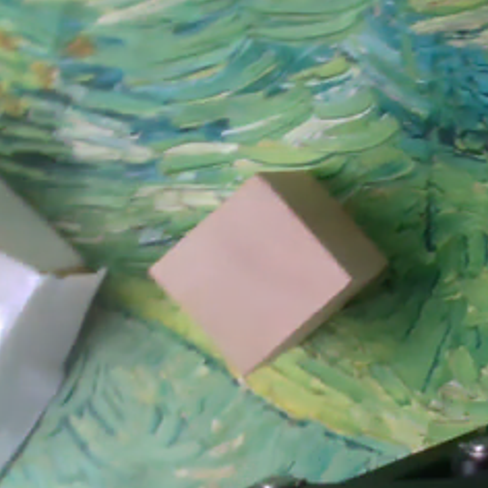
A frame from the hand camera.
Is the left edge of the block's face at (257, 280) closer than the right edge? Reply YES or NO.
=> NO
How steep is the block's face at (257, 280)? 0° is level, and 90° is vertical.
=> 0 deg
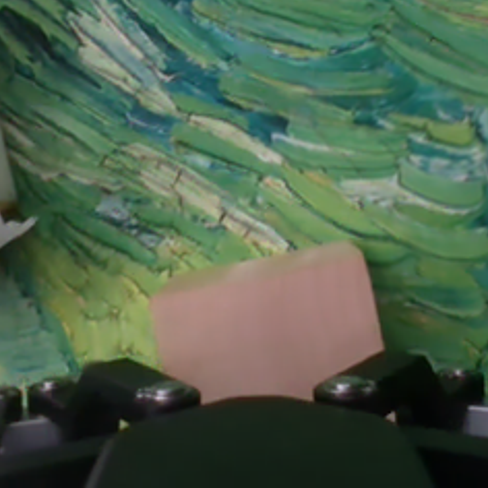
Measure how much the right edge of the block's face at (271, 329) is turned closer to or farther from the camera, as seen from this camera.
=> 1 deg closer
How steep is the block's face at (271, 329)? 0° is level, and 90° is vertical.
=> 4 deg
